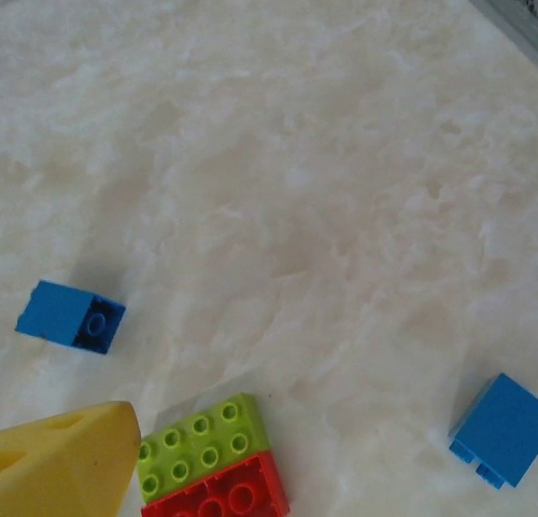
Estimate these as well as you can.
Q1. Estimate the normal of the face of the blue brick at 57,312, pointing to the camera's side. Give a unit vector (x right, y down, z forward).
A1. x=-0.28, y=-0.37, z=-0.89

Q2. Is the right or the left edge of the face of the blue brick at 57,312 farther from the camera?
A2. Left.

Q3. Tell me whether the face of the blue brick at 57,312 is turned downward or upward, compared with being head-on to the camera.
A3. Up.

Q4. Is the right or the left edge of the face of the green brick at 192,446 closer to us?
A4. Right.

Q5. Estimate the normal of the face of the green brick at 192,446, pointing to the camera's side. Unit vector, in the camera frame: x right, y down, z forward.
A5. x=-0.25, y=-0.36, z=-0.90

